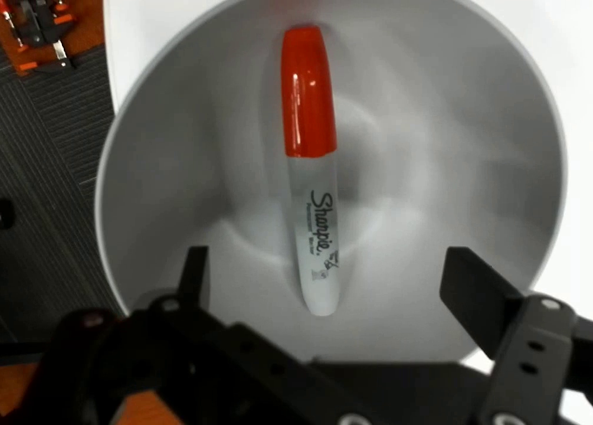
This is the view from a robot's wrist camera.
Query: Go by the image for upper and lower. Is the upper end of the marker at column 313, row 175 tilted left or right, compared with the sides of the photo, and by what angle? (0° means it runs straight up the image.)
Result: left by 3 degrees
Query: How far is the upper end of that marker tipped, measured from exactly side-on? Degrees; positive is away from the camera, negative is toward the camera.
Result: -20
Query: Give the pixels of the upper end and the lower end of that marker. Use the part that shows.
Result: column 304, row 26 and column 321, row 315
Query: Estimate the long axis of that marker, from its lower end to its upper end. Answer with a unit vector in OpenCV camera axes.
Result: x=-0.07, y=-0.92, z=-0.39
